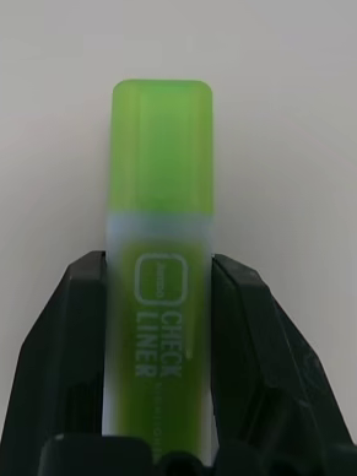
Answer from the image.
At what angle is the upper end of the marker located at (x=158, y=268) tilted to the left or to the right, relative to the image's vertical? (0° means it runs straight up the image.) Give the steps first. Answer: Ends: upper (x=158, y=79); lower (x=158, y=460)
Result: 0°
